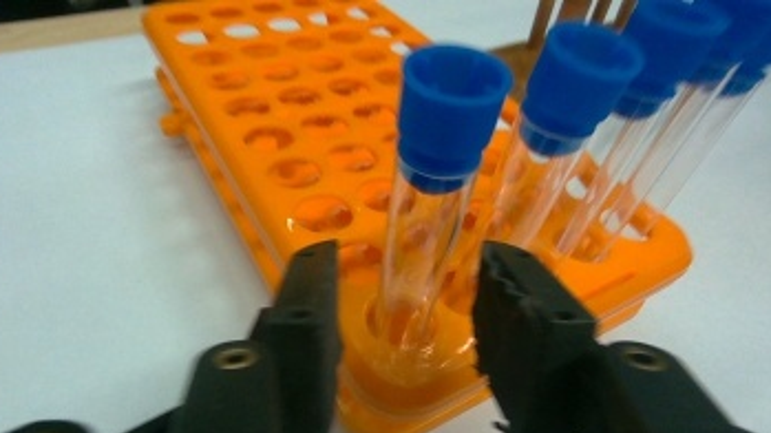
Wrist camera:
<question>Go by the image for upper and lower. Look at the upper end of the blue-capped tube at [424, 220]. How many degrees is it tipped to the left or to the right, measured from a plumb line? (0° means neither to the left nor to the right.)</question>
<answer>1° left.</answer>
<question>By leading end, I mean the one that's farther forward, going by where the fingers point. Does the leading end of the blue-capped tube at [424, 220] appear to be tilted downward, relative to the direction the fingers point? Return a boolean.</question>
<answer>True</answer>
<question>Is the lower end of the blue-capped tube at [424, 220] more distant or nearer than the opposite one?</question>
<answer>More distant.</answer>
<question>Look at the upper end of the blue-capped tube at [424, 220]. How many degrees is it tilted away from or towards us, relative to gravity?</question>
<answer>2° towards.</answer>
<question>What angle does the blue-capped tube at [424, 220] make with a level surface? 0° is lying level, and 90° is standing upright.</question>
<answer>88°.</answer>
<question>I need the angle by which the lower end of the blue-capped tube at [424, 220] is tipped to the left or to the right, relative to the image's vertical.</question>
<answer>12° left.</answer>
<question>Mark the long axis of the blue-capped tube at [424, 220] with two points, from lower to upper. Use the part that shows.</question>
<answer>[391, 380] and [459, 47]</answer>
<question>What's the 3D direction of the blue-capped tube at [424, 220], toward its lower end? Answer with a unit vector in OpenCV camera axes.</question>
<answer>(-0.08, 0.71, 0.70)</answer>
